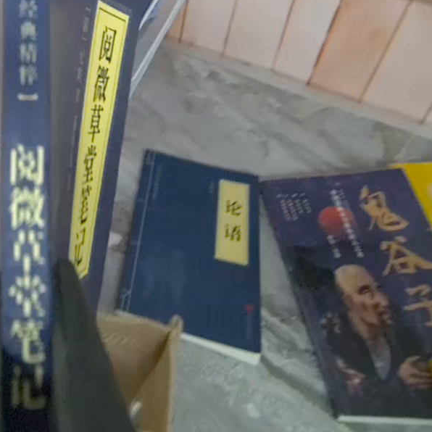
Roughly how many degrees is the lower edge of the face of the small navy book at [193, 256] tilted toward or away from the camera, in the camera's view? 27 deg toward.
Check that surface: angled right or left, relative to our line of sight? Right.
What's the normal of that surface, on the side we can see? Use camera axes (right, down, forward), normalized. (0.18, -0.51, -0.84)
